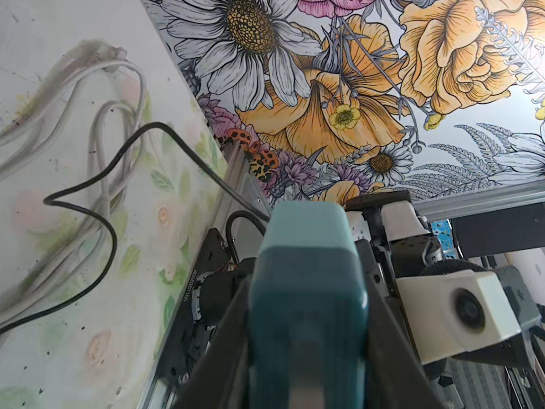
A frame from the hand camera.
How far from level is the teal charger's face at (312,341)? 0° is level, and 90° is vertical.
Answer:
80°.
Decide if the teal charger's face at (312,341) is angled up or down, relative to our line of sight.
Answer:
Down.
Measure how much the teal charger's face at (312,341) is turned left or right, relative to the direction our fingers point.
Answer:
0°.
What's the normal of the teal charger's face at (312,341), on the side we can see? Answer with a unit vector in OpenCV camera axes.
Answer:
x=-0.10, y=0.37, z=-0.92
